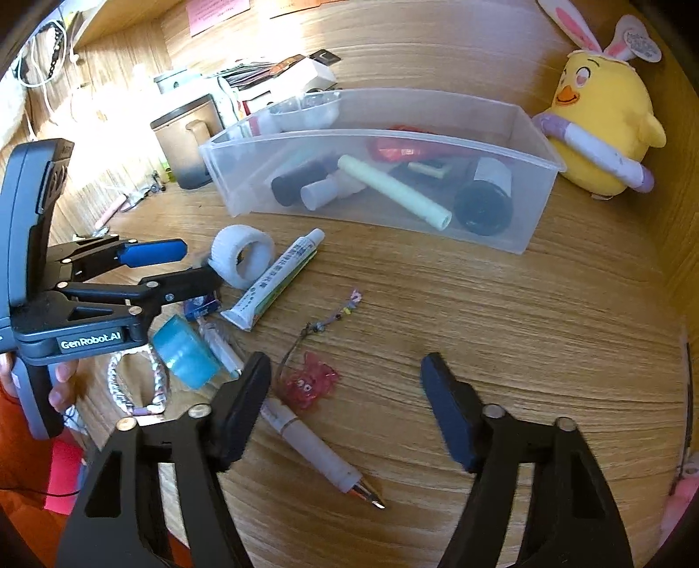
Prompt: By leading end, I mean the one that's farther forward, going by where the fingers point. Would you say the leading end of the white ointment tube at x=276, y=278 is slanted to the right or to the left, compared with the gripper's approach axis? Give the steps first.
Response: Ends: upper x=321, y=230; lower x=233, y=327
Axis, lower to upper (right, down, forward): x=0.55, y=-0.71, z=0.44
Fingers: x=-0.02, y=-0.23, z=0.97
Result: to the right

